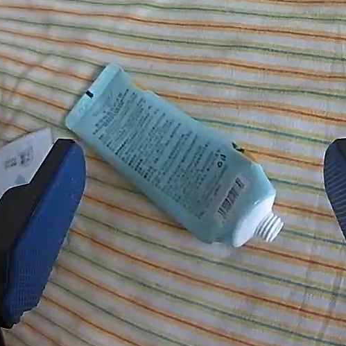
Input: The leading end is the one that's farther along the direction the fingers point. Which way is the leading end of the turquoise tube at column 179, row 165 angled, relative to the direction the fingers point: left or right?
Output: Left
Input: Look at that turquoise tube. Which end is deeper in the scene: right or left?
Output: The left end
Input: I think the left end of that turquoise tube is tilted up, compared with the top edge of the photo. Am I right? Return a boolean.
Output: True
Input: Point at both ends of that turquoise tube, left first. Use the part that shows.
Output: column 85, row 90 and column 276, row 233
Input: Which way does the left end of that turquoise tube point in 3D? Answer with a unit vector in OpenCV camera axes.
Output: x=-0.68, y=-0.53, z=0.51
